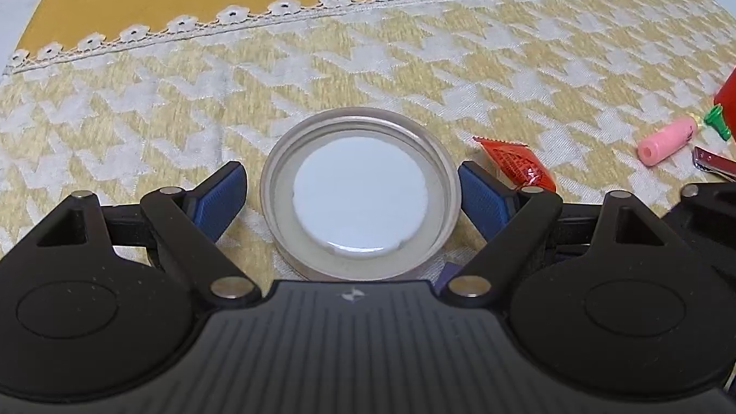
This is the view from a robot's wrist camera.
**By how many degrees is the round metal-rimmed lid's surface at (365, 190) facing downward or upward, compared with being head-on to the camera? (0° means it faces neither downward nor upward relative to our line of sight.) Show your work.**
Normal (right, down, forward): x=0.00, y=-0.40, z=-0.92
Result: Upward by 26 deg.

